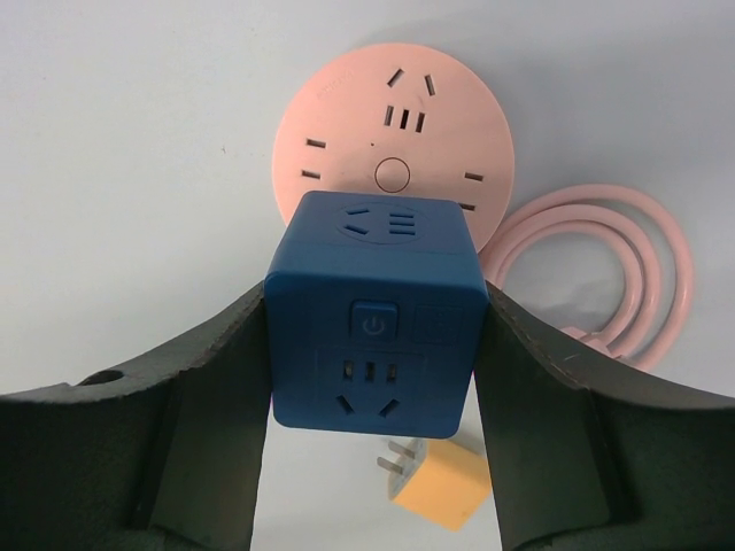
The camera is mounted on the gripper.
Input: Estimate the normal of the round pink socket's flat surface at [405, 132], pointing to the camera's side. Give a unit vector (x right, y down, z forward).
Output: x=-0.03, y=0.26, z=-0.96
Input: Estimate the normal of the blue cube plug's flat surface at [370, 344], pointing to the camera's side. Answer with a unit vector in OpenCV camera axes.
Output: x=-0.06, y=0.43, z=-0.90
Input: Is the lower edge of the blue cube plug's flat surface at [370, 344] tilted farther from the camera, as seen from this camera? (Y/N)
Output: Y
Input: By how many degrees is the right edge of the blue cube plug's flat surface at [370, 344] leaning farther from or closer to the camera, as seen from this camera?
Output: 3° closer
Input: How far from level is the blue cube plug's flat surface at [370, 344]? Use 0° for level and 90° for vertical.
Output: 10°
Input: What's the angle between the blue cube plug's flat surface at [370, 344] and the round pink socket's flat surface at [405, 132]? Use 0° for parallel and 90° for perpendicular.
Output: 10°
